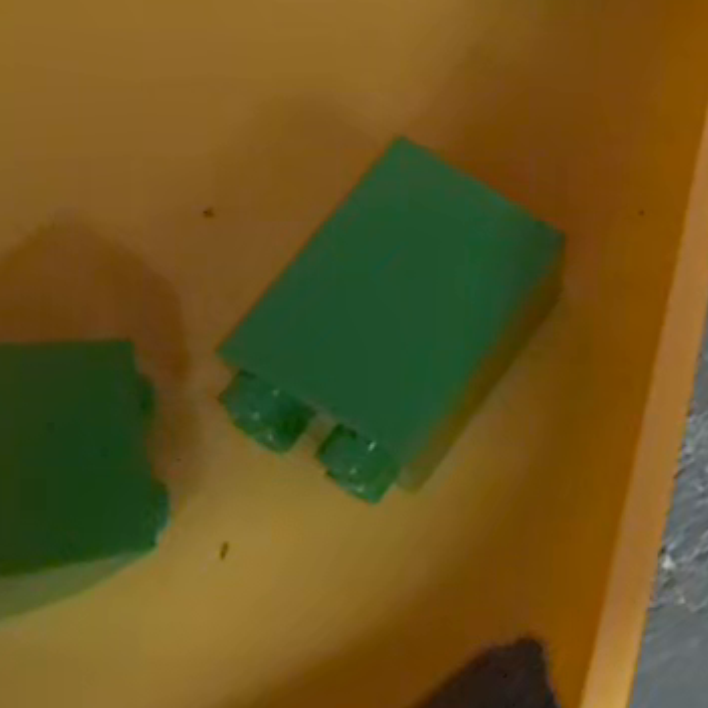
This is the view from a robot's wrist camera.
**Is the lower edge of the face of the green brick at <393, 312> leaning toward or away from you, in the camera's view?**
Toward me.

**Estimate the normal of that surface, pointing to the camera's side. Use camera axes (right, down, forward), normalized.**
x=-0.11, y=-0.24, z=-0.97

